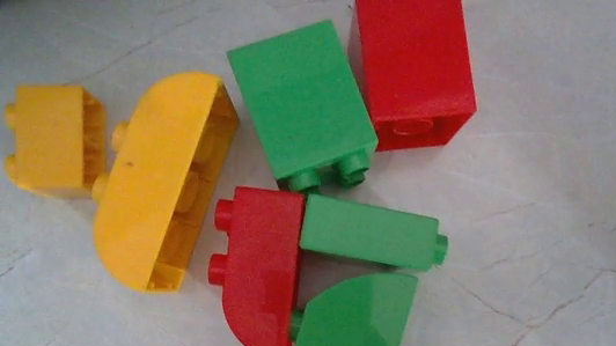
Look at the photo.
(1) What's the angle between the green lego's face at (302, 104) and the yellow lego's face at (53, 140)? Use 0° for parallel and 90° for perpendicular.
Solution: 1 degree.
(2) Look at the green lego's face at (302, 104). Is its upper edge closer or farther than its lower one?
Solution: Farther.
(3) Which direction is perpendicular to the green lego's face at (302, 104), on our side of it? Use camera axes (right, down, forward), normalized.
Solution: (-0.01, -0.25, -0.97)
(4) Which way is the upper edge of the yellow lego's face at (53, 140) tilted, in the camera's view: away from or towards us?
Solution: Away.
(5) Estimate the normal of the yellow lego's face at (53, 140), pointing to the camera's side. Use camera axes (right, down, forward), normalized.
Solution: (-0.03, -0.27, -0.96)
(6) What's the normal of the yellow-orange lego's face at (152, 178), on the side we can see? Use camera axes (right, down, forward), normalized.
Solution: (0.00, -0.24, -0.97)
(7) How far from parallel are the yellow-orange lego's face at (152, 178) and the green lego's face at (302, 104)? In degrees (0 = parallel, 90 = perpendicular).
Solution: 1 degree.
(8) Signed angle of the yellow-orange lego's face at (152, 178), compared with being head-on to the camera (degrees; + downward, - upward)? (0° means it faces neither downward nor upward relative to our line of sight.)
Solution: -13
